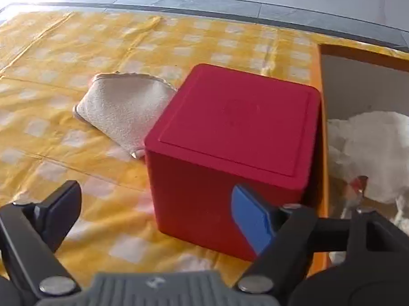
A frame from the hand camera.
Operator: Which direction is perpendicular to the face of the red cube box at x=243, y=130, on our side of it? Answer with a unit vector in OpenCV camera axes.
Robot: [0.01, -0.65, -0.76]
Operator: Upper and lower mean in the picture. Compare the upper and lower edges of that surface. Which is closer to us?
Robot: Lower.
